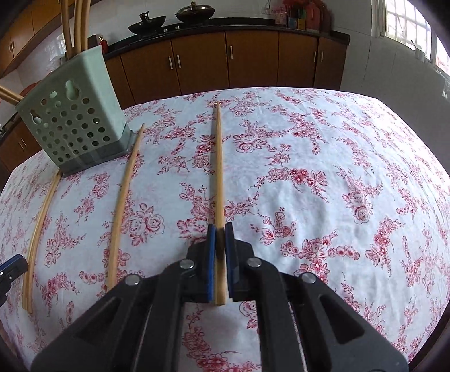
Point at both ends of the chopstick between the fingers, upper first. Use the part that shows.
(218, 101) and (221, 305)

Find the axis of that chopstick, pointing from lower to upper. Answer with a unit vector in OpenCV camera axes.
[-0.03, -0.78, 0.63]

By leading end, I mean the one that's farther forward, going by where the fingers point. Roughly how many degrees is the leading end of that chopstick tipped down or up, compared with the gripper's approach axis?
37° up

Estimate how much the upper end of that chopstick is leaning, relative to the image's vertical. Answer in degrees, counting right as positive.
-1

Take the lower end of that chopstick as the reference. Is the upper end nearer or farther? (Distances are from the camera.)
farther

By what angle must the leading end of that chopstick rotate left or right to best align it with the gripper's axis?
turn it 1° right

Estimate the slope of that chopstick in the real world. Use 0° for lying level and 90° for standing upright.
1°

